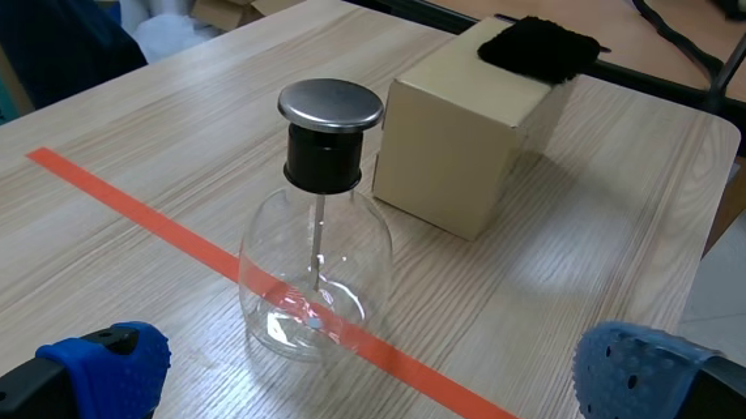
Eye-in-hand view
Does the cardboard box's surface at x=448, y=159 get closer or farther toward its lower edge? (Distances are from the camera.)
farther

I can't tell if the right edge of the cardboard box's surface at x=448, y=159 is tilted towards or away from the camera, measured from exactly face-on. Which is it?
towards

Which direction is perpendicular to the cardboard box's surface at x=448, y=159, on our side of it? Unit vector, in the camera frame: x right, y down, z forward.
x=-0.48, y=0.47, z=-0.74

